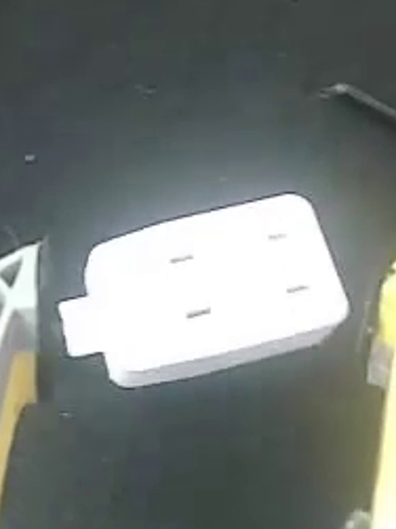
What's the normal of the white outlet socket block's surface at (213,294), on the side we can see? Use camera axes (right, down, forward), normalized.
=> x=0.12, y=-0.34, z=-0.93
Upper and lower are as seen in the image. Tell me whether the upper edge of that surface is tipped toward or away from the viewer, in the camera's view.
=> away
